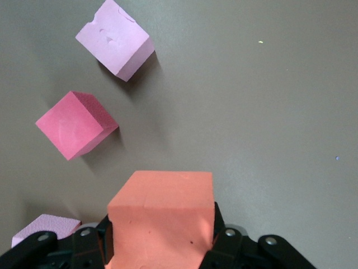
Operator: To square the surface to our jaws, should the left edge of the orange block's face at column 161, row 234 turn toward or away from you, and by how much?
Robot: Turn it 3° toward me
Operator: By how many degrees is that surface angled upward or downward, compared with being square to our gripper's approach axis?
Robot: 2° downward
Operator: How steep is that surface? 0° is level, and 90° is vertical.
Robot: 3°
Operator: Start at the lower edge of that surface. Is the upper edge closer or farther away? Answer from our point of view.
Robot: Closer
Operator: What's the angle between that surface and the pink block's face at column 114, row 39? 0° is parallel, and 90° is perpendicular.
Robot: 4°
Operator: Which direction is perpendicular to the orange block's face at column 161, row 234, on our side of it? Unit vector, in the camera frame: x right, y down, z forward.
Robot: [-0.07, 0.12, -0.99]
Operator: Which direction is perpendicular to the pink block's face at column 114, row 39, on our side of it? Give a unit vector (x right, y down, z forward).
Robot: [0.00, 0.11, -0.99]
